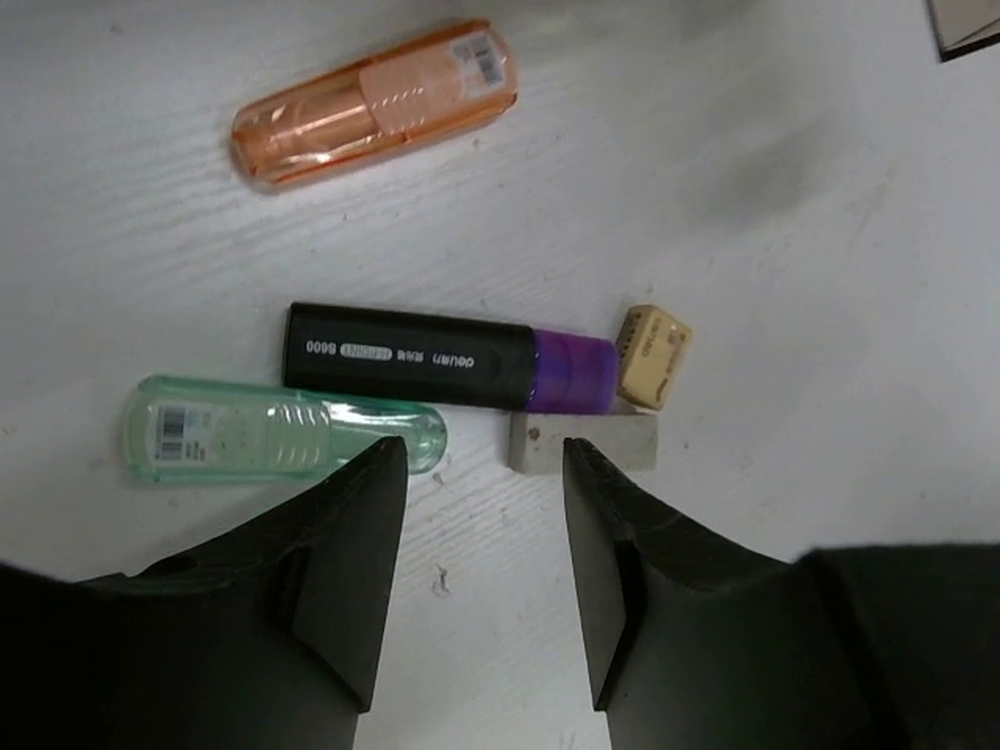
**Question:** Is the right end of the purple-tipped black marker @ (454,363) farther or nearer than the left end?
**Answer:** farther

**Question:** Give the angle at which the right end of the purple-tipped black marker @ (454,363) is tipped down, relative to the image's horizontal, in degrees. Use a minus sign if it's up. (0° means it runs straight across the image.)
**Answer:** 7

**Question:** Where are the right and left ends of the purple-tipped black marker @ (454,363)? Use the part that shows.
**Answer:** (617,382) and (285,343)

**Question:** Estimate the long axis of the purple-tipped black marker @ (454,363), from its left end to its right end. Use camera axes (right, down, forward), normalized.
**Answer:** (0.92, 0.10, 0.38)

